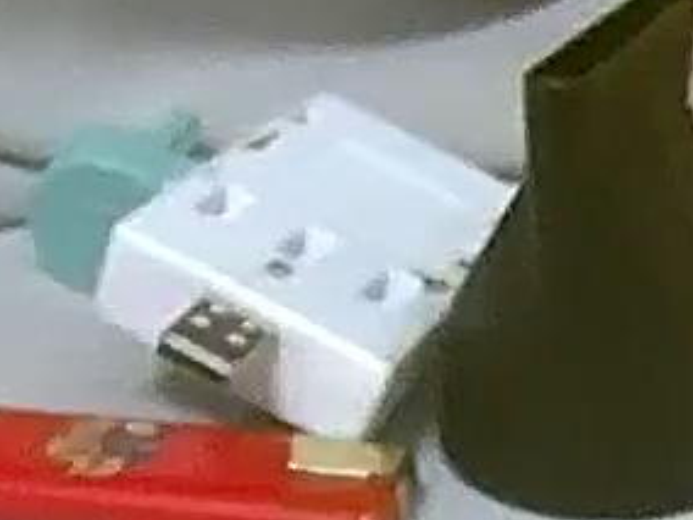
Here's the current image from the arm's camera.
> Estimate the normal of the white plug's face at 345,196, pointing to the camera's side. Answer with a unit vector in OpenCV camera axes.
(0.32, -0.81, -0.49)
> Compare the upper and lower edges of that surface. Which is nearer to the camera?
lower
